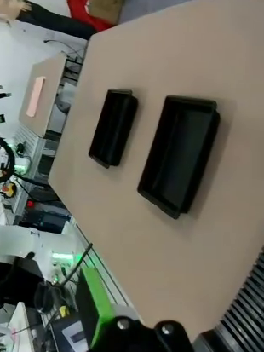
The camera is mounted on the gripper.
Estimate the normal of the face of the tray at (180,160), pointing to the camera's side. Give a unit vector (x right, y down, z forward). x=-0.80, y=-0.23, z=-0.55
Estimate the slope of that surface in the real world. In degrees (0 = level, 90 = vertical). 1°
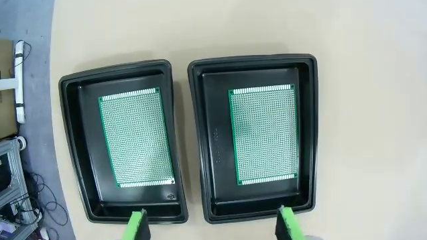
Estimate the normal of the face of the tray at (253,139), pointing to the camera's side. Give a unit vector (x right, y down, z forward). x=0.01, y=0.18, z=-0.98
